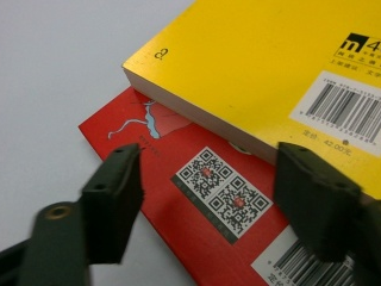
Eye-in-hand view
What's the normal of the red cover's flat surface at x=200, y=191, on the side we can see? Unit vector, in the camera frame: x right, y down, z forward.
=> x=-0.22, y=-0.52, z=-0.82
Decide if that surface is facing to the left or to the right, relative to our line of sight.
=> Left.
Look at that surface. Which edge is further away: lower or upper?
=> Upper.
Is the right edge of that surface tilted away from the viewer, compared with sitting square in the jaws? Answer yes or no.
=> No.
